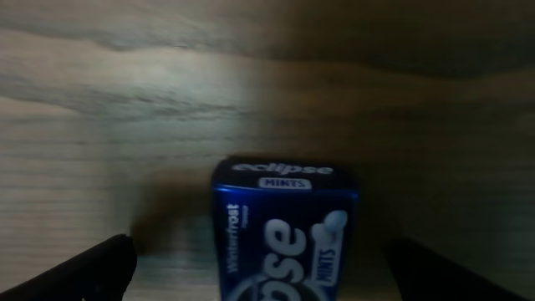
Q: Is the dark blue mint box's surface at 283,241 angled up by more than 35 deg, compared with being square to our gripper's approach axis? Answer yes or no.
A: no
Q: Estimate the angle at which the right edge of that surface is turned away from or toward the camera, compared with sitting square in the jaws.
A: 0 deg
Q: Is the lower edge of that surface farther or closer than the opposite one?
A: farther
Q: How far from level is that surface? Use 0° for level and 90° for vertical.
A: 2 deg
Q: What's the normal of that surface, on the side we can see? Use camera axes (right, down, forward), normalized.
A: (-0.01, 0.22, -0.97)
